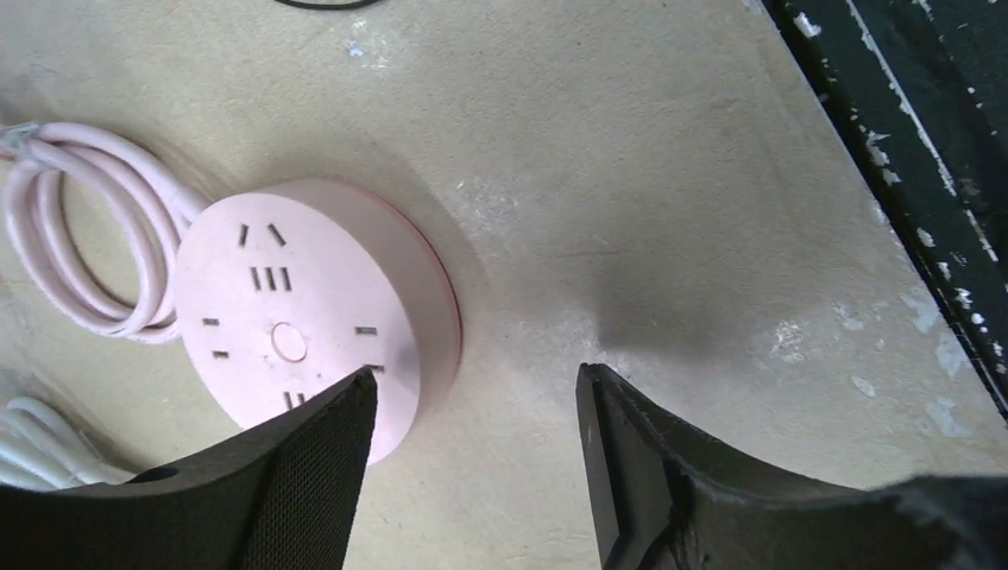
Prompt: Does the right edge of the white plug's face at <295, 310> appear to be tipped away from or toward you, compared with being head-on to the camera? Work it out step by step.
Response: Normal (right, down, forward): [-0.35, 0.32, -0.88]
Result: toward me

